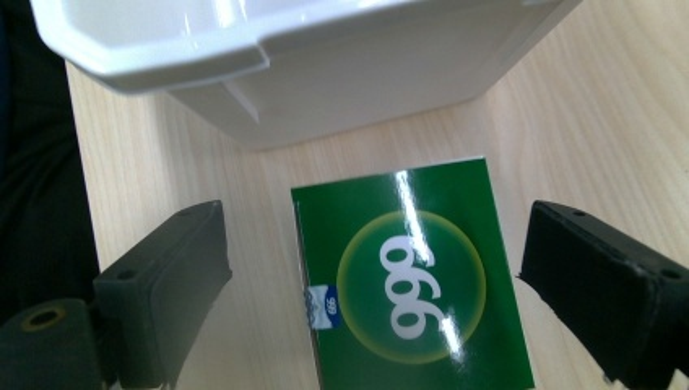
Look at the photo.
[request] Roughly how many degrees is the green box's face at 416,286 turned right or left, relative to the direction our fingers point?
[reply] 2° left
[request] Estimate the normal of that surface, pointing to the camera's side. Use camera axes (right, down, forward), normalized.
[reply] [-0.02, -0.12, -0.99]
